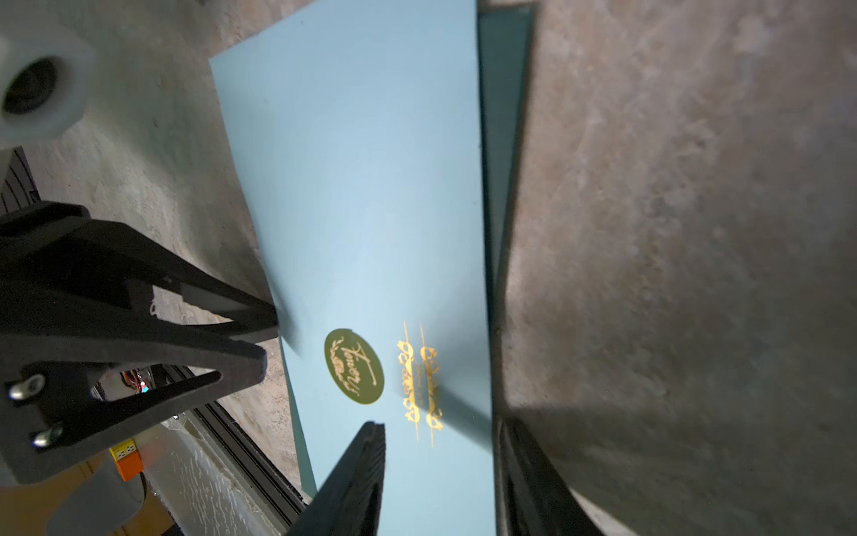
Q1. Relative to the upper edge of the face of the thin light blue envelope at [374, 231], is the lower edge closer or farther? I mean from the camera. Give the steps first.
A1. Normal (right, down, forward): (-0.51, 0.31, -0.80)
Result: farther

